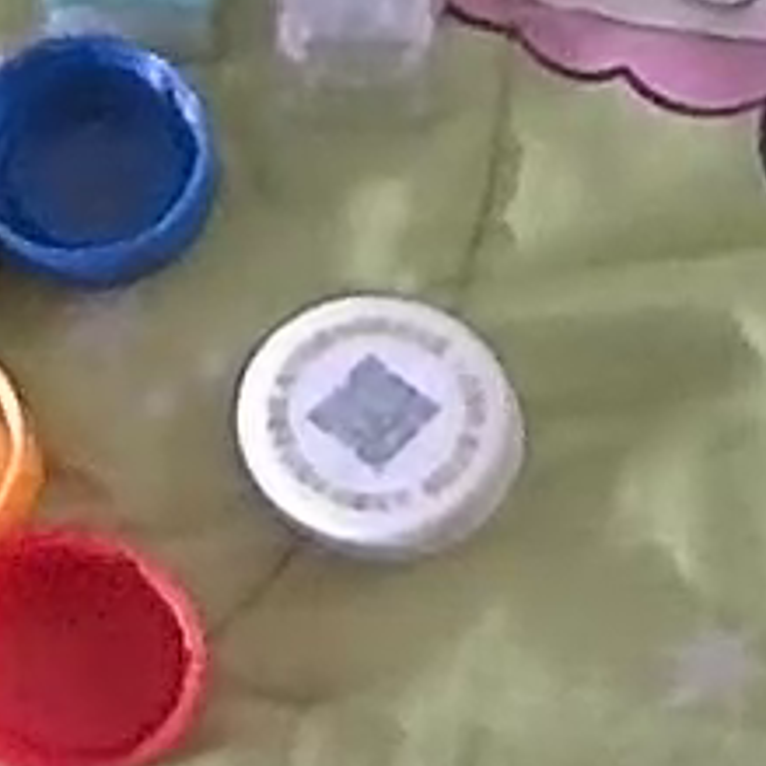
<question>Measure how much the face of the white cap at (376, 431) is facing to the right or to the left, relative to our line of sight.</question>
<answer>6 deg left.</answer>
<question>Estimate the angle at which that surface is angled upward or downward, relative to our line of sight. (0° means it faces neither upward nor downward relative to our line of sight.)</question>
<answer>14 deg up.</answer>
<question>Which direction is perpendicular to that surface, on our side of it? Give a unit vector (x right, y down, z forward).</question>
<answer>x=-0.10, y=-0.26, z=-0.96</answer>
